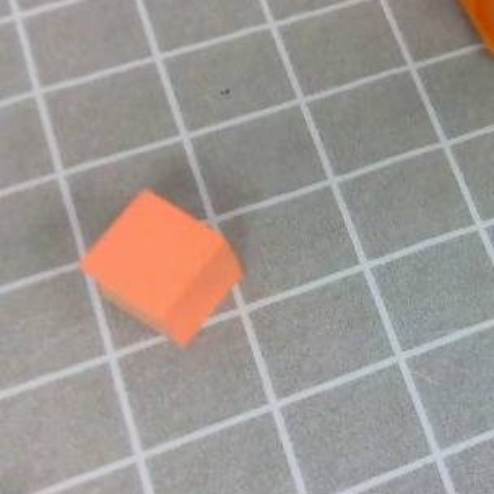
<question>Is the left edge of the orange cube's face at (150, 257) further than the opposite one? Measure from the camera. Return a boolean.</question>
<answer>true</answer>
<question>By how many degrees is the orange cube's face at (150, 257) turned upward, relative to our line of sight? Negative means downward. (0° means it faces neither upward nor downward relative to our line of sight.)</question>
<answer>22</answer>
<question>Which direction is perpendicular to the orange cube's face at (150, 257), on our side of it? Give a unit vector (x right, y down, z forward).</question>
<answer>x=-0.18, y=-0.38, z=-0.91</answer>
